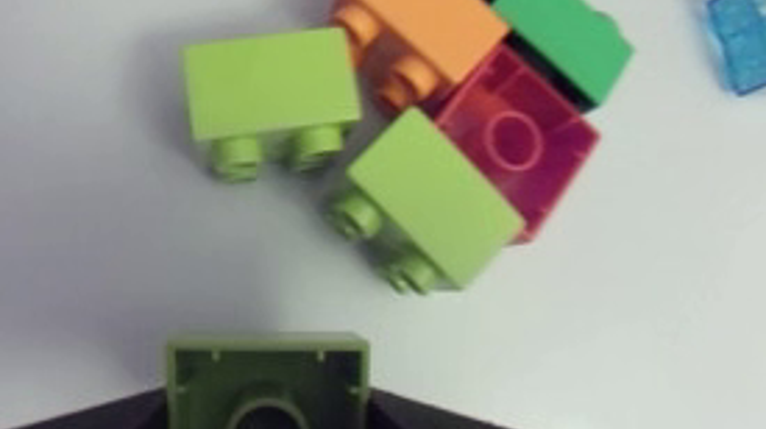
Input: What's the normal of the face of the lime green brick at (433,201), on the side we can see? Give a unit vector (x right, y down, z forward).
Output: x=0.20, y=-0.12, z=-0.97
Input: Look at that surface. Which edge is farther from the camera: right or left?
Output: right
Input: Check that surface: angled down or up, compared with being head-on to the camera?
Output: up
